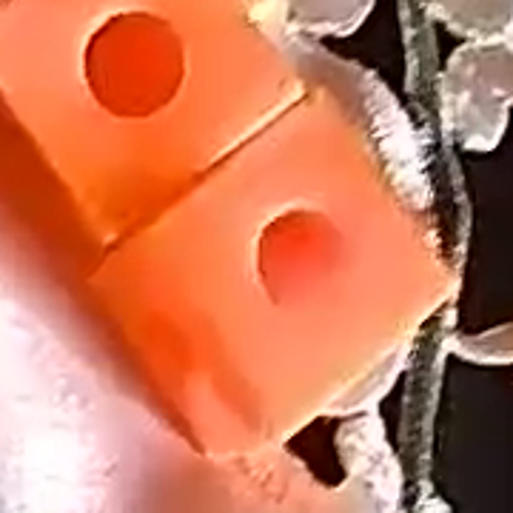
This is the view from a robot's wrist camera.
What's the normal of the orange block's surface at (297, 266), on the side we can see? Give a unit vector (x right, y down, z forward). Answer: x=0.35, y=-0.09, z=-0.93
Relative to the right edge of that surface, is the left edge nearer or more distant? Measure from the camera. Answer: nearer
